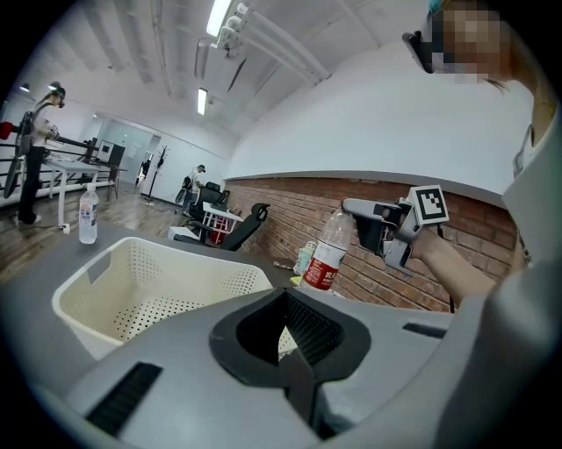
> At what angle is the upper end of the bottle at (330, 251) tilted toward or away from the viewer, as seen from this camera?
4° toward the viewer.
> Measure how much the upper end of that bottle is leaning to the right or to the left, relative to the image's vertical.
21° to the right.
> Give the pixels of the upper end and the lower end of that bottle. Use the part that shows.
(345, 210) and (313, 291)
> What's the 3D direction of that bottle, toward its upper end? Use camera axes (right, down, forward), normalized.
x=0.36, y=-0.93, z=0.00
